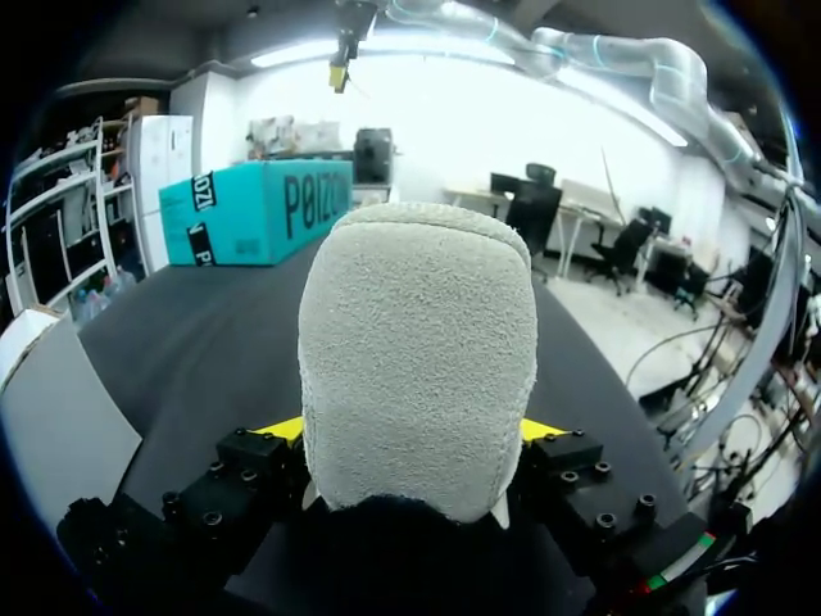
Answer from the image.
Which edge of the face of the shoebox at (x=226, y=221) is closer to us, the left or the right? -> the right edge
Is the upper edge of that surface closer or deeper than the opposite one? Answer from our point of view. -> closer
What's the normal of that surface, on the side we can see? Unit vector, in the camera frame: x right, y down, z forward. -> (-0.08, 0.49, -0.87)
